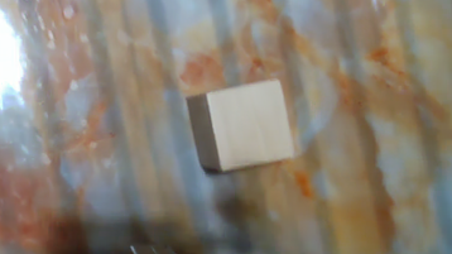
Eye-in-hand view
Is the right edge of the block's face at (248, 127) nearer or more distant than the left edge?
more distant

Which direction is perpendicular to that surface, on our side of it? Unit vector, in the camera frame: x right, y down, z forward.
(0.33, -0.02, -0.94)

